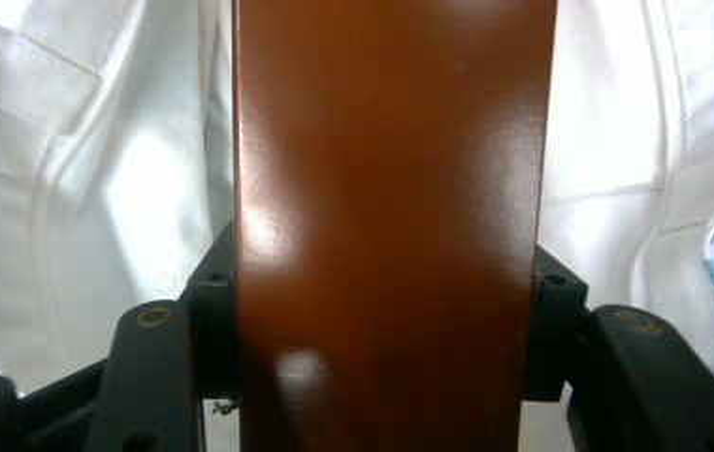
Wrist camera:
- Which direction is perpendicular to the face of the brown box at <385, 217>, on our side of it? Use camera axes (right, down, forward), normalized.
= x=0.05, y=0.13, z=-0.99
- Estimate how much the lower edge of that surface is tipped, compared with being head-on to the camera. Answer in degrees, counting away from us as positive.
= 6
